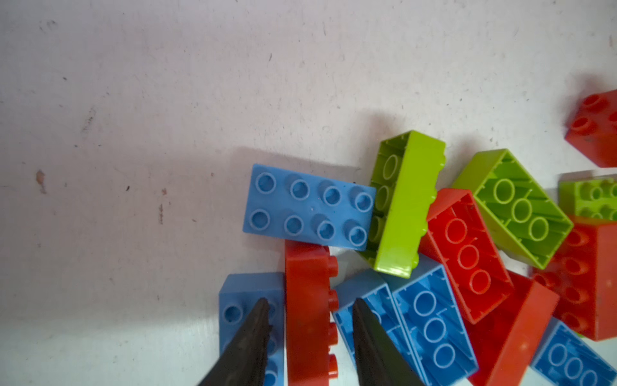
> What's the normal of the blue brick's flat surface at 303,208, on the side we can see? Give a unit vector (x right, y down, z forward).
x=0.14, y=0.08, z=-0.99
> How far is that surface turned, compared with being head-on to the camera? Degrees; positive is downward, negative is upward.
8
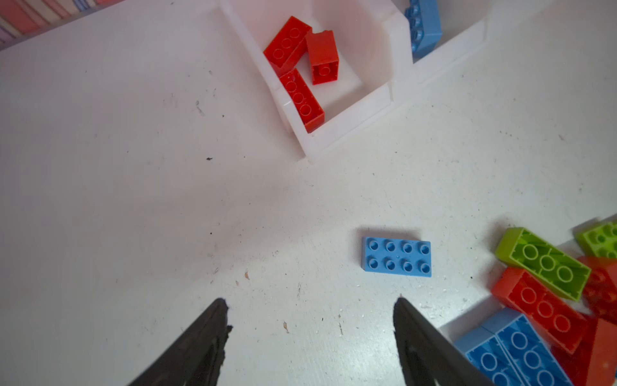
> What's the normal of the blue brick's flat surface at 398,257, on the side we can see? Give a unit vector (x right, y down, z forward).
x=-0.07, y=-0.20, z=-0.98
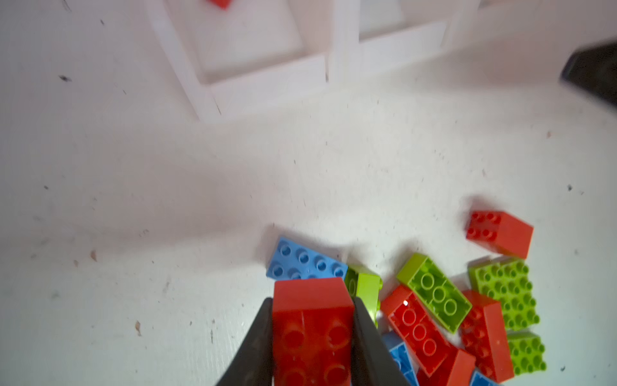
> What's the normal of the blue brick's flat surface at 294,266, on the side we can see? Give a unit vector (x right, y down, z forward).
x=0.18, y=-0.09, z=-0.98
